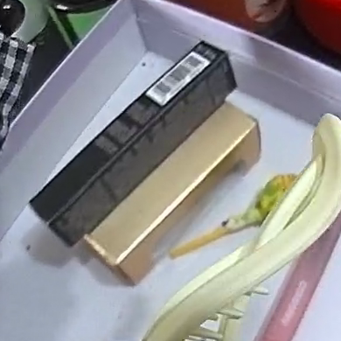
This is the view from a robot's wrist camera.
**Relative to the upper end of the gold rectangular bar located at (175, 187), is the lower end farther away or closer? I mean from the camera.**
closer

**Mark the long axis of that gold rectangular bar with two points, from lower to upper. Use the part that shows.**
(102, 262) and (248, 113)

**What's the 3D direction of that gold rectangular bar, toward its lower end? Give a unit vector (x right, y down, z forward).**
(-0.69, 0.69, -0.21)

